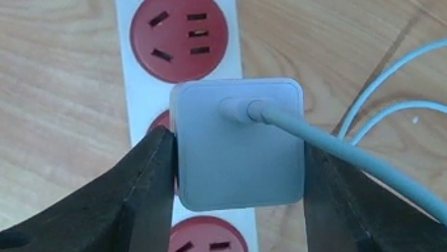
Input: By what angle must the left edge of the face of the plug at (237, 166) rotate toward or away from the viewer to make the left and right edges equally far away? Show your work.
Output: Normal (right, down, forward): [0.07, 0.14, -0.99]
Result: turn it away from the viewer by 6°
